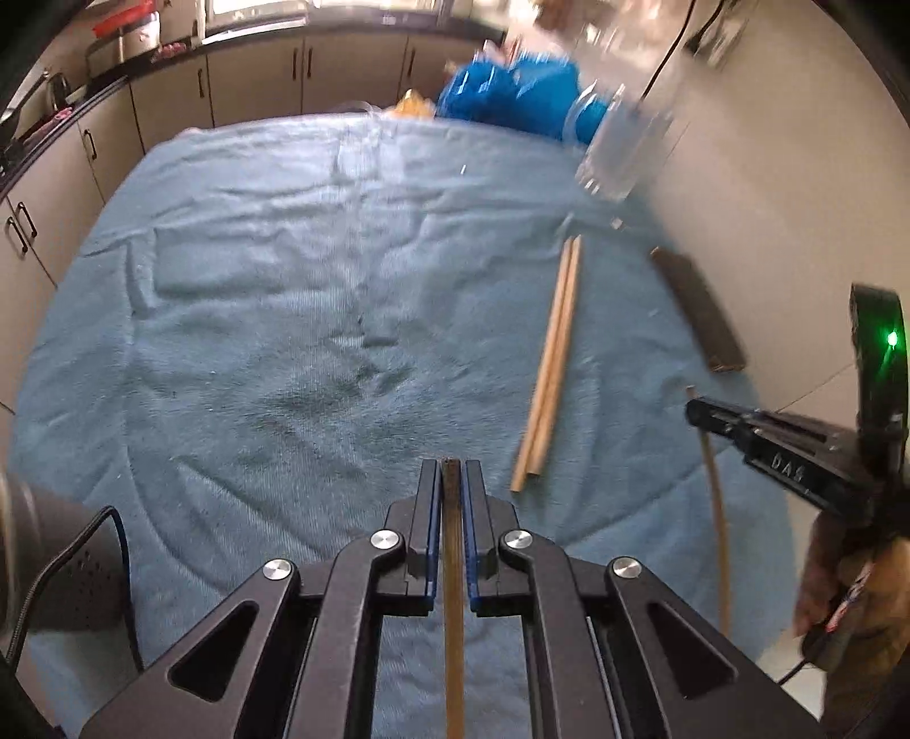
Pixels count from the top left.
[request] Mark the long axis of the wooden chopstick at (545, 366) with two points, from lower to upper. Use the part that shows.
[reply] (514, 492) and (568, 238)
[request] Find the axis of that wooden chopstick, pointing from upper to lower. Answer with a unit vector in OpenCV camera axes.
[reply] [-0.31, 0.79, -0.53]
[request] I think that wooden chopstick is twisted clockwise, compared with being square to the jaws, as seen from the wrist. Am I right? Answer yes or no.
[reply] yes
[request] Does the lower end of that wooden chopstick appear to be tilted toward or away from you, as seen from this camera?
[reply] toward
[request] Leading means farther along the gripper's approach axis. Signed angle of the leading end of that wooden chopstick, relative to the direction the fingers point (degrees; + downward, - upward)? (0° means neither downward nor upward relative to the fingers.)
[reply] -43
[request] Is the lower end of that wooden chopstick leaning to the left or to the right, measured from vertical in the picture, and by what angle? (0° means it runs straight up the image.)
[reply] left by 12°
